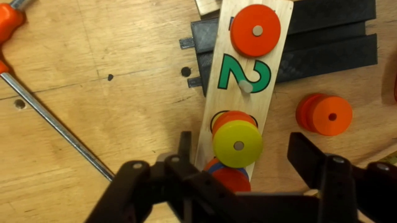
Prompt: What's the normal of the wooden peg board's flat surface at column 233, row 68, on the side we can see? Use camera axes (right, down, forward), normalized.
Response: [0.01, 0.26, -0.97]

